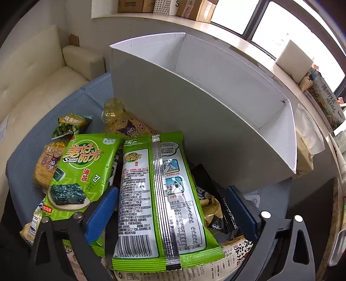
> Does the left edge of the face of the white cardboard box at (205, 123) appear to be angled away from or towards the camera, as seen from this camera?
away
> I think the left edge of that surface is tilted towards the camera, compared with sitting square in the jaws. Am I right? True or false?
false
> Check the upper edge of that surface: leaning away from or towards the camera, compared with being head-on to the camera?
towards
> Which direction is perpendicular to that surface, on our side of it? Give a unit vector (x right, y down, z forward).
[-0.59, 0.61, -0.52]
